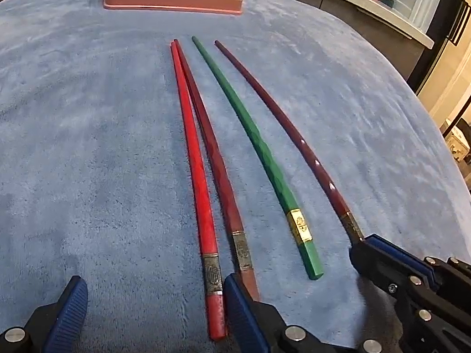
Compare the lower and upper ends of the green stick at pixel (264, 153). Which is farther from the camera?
Upper.
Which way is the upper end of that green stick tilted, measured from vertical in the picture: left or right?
Left.
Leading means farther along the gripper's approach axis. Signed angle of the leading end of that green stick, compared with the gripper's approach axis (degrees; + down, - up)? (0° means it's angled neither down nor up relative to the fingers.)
-44
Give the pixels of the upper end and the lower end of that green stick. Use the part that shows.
(192, 37) and (318, 278)
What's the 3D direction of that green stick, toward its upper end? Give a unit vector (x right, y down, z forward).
x=-0.33, y=-0.79, z=0.51
